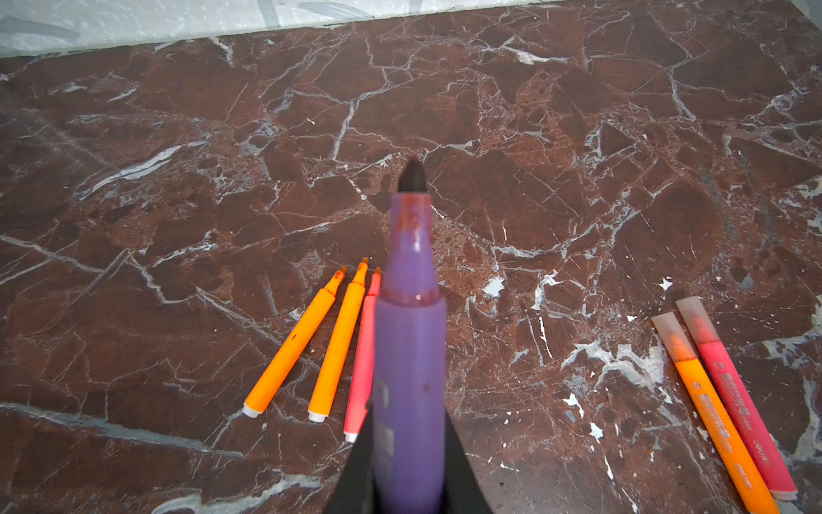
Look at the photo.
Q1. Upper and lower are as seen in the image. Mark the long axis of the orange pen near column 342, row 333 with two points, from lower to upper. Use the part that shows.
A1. column 314, row 421 and column 366, row 257

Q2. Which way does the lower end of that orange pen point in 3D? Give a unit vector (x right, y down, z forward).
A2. x=-0.24, y=0.89, z=-0.39

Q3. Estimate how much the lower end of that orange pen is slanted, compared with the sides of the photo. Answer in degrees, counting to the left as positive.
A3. 17

